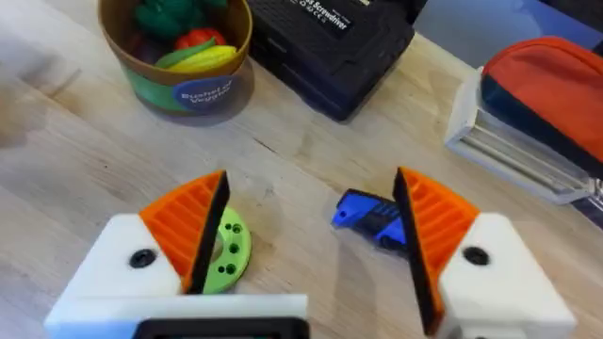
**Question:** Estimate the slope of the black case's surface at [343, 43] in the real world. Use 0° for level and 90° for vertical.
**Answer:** 1 degree

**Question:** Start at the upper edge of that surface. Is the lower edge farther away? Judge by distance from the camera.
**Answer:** no

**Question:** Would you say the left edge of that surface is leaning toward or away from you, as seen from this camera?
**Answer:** toward

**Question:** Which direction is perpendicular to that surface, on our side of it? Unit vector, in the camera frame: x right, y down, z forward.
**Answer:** x=0.23, y=-0.39, z=-0.89

